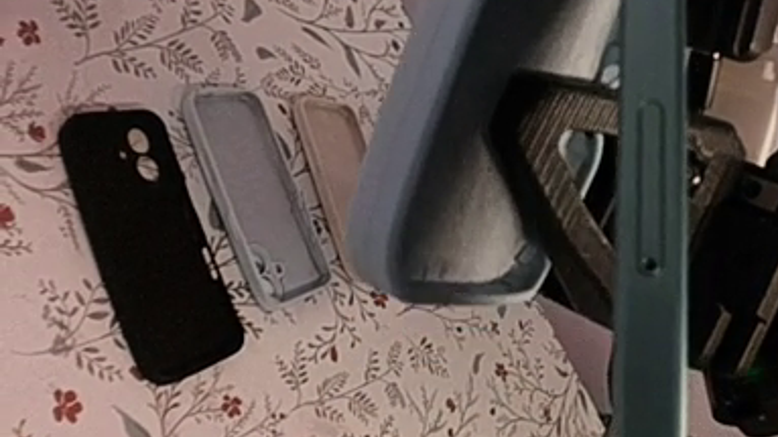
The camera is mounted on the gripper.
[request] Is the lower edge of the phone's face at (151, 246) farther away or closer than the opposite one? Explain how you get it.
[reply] Normal (right, down, forward): (0.75, -0.39, -0.54)
Result: Closer
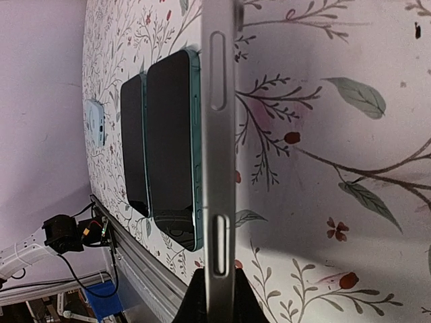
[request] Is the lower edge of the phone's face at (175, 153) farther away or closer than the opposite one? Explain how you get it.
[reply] Normal (right, down, forward): (-0.76, 0.12, -0.64)
Result: Farther away
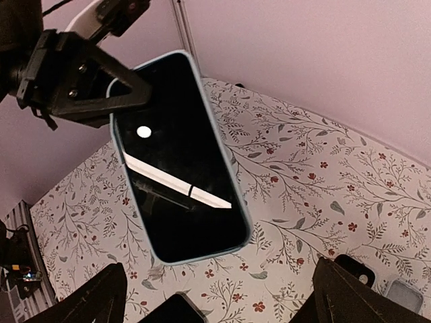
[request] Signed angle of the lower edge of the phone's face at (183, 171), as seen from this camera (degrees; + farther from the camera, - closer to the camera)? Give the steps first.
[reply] Normal (right, down, forward): (-0.13, -0.04, -0.99)
Result: 0
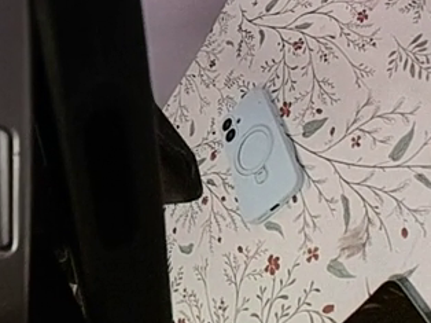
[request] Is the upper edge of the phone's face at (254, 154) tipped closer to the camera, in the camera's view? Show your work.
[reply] Normal (right, down, forward): (-0.71, -0.34, -0.62)
Result: No
